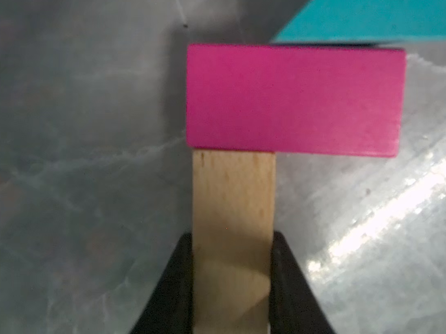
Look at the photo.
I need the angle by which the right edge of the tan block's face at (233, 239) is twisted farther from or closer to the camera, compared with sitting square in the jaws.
closer by 2 deg
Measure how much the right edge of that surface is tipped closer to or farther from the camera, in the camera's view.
closer by 3 deg
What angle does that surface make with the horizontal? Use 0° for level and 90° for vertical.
4 deg
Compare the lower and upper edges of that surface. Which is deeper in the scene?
lower
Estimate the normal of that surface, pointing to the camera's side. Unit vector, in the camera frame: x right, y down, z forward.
(-0.08, 0.32, -0.94)
